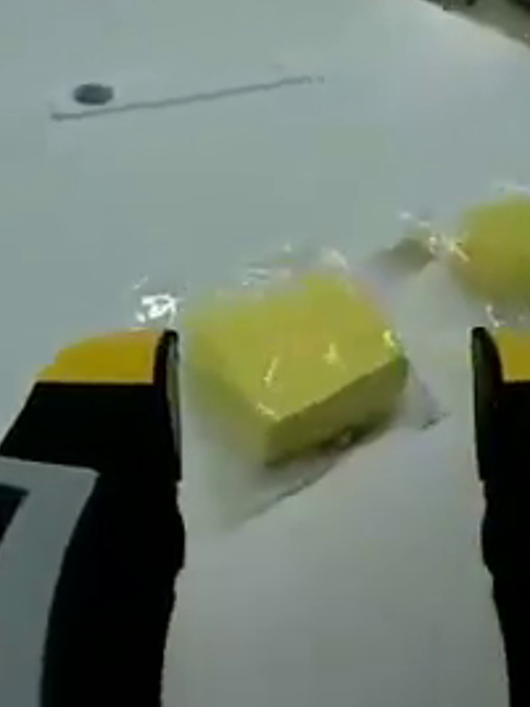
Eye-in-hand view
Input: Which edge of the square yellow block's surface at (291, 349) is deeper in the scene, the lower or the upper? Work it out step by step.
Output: Normal (right, down, forward): [0.08, -0.62, -0.78]
Result: The upper edge.
